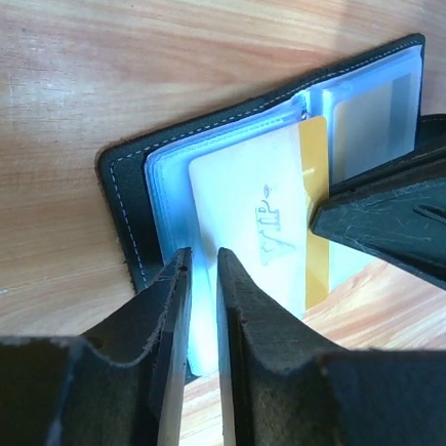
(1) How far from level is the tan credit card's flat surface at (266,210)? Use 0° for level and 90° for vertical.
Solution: 8 degrees
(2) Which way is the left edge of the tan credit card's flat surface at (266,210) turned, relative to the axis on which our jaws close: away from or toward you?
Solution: Toward me
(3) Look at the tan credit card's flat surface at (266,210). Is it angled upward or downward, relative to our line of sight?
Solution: Downward
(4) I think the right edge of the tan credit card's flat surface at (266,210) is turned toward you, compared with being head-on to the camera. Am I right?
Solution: No
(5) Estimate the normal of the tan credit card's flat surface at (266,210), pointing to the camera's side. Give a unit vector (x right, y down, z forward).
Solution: [0.52, 0.35, -0.78]
